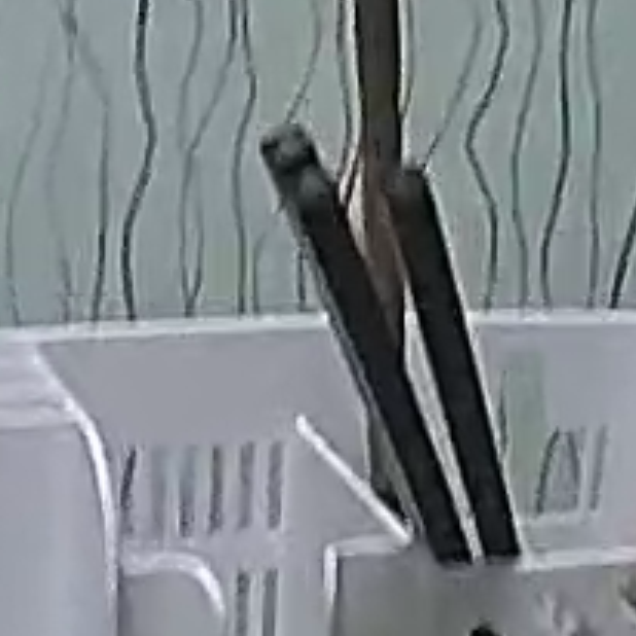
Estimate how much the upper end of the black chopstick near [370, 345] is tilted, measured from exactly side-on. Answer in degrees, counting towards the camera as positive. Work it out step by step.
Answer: Ends: upper [281, 126]; lower [455, 566]
Axis, lower to upper (right, down, forward): [-0.28, -0.68, -0.68]
Result: 45
